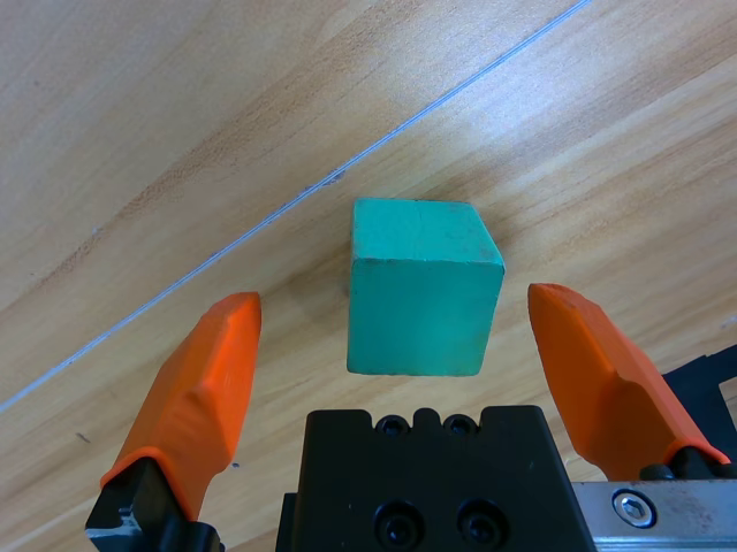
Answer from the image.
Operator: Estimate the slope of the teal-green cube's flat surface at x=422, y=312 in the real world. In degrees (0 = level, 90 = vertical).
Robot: 1 degree
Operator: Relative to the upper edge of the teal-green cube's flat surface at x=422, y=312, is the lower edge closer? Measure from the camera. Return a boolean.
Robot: false
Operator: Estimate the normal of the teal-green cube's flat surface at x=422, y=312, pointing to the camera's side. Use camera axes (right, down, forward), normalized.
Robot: (0.03, 0.51, -0.86)
